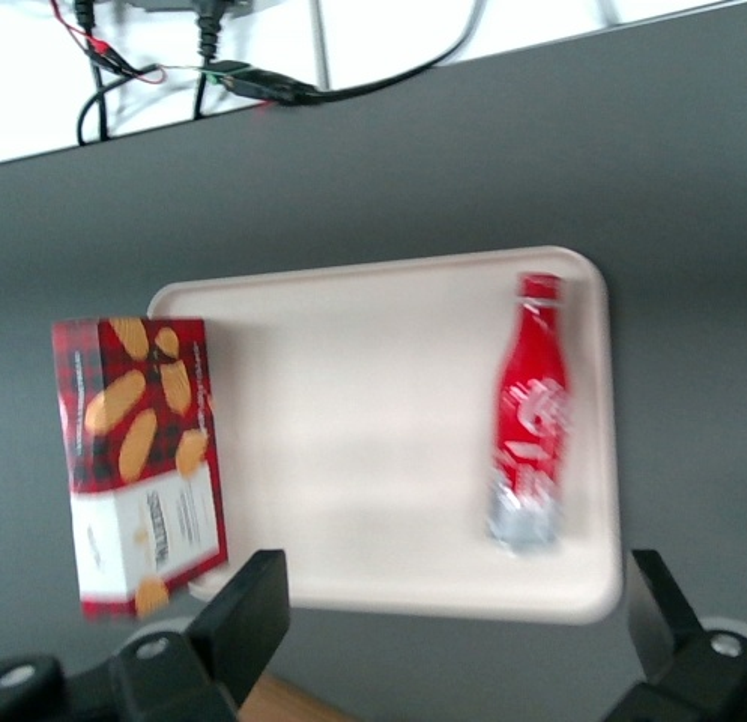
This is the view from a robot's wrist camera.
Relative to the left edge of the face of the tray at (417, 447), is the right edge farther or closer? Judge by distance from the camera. Closer.
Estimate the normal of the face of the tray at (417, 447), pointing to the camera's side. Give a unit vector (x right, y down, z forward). [-0.44, 0.02, -0.90]
